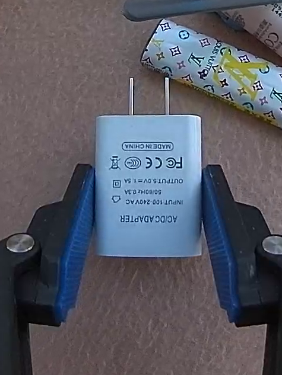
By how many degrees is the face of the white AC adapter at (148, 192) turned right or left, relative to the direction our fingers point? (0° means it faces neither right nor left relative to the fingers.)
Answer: left by 3 deg
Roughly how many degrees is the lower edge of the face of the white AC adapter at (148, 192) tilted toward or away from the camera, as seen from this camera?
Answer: away from the camera by 4 deg
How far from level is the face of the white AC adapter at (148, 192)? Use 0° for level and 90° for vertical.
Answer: 9 deg
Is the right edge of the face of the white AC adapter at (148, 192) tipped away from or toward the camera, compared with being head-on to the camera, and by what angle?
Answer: toward the camera by 2 deg
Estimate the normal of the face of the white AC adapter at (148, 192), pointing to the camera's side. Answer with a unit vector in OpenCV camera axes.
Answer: [-0.06, 0.05, -1.00]
